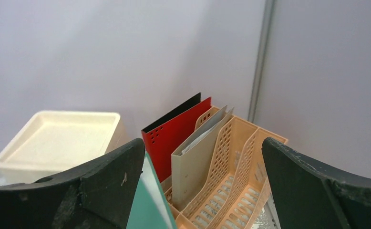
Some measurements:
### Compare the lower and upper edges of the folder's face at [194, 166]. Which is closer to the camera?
upper

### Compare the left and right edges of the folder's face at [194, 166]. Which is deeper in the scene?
right

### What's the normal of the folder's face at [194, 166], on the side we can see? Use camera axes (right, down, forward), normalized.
x=0.70, y=0.44, z=-0.55

